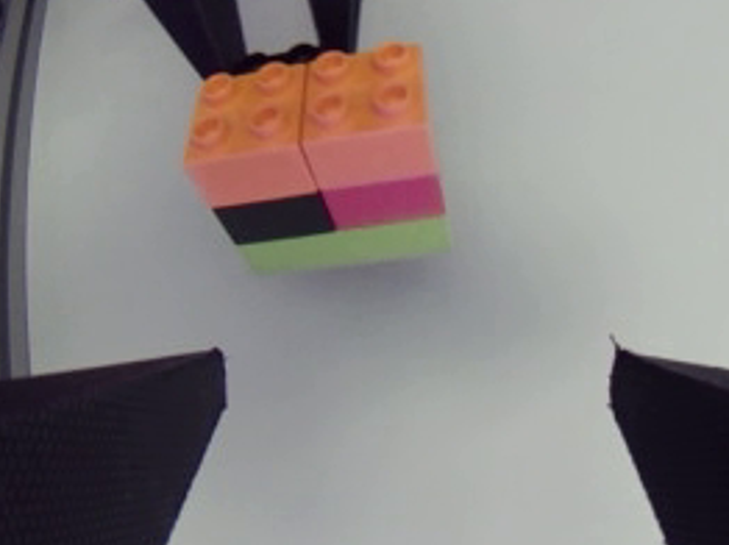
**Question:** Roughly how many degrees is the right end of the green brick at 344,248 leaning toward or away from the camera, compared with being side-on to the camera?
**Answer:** Toward by 15°.

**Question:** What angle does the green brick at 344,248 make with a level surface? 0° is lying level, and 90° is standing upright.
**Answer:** 1°.

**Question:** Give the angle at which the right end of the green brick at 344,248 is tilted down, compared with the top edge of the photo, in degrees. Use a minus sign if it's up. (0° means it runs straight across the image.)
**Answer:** -7

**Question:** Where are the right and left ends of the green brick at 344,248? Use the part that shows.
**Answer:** 447,234 and 242,261

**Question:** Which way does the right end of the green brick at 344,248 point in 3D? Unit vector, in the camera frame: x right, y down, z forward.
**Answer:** (0.97, -0.12, -0.23)

